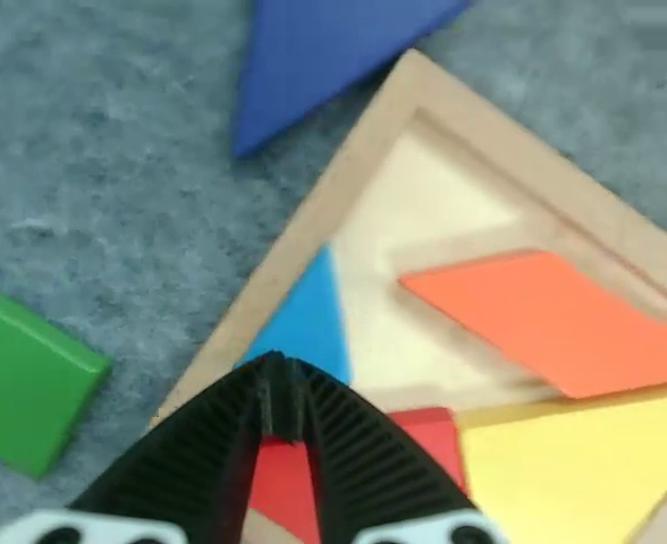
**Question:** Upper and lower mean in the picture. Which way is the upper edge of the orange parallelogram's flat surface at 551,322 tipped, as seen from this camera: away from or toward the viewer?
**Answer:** toward

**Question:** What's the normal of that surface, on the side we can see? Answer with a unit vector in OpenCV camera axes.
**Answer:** x=0.00, y=0.14, z=-0.99

